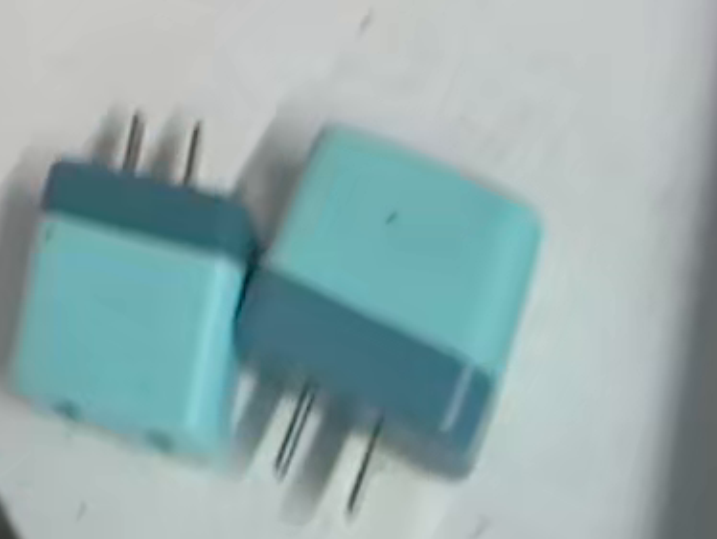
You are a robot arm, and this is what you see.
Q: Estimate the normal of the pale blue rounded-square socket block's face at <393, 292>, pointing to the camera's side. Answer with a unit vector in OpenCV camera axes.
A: x=0.00, y=-0.35, z=-0.94
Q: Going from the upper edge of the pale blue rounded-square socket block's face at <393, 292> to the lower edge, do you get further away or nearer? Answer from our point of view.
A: Nearer
